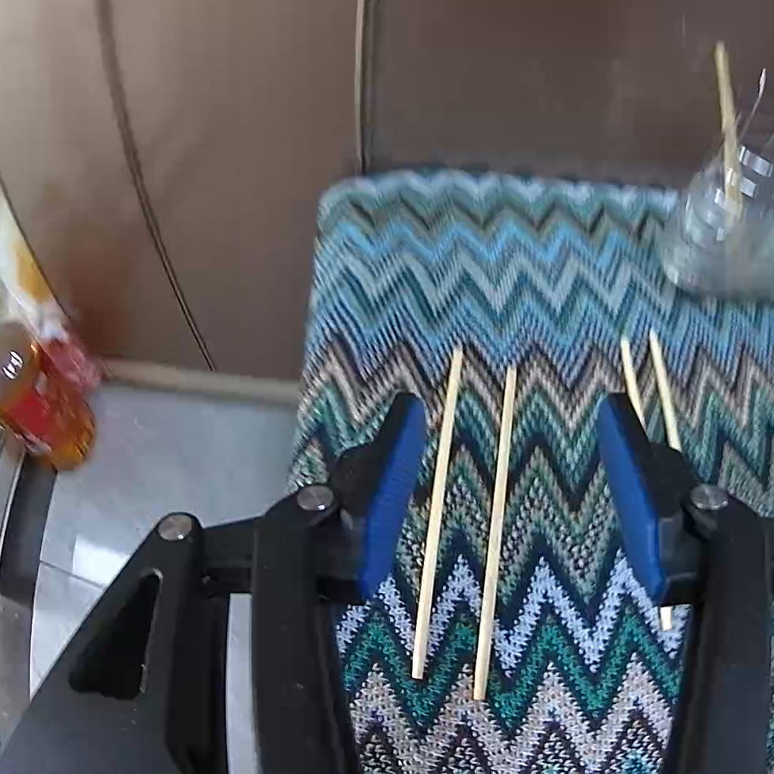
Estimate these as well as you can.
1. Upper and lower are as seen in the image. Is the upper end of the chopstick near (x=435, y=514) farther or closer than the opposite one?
Farther
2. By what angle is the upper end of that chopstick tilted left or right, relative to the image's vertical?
Right by 7°
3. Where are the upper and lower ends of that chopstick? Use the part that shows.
(x=458, y=345) and (x=417, y=679)
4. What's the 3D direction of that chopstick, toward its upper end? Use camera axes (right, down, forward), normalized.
(0.21, -0.84, 0.51)
